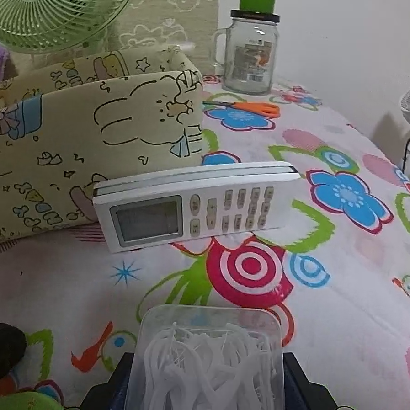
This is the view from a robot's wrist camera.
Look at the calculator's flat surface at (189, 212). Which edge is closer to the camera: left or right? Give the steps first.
Normal (right, down, forward): [0.22, 0.63, -0.74]
Result: Left
